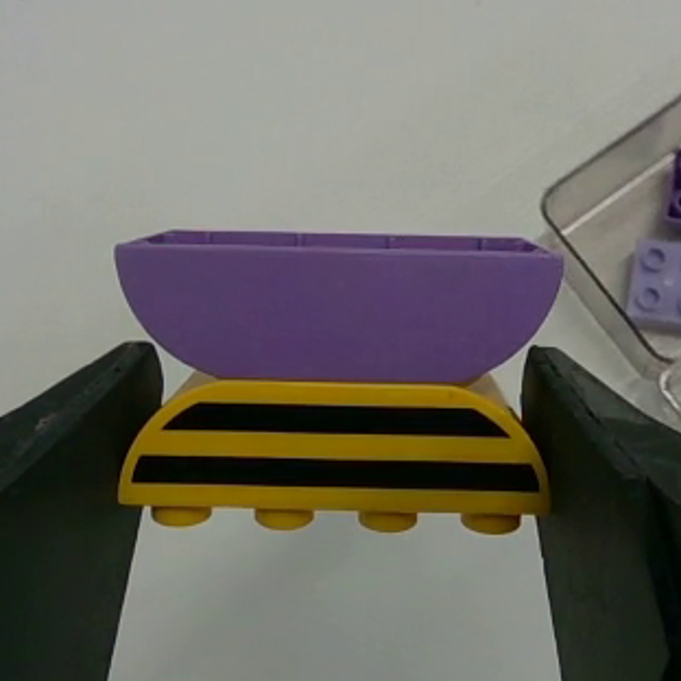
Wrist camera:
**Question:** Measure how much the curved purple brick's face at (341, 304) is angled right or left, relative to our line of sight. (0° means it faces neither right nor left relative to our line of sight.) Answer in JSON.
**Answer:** {"direction": "left", "degrees": 2}

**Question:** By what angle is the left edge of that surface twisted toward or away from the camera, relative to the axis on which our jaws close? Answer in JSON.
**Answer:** {"direction": "none", "degrees": 0}

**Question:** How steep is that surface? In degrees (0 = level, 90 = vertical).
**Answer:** 29 deg

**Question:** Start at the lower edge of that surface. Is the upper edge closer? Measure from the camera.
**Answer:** Yes

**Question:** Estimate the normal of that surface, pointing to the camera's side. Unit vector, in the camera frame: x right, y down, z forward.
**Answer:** (-0.04, 0.29, -0.96)

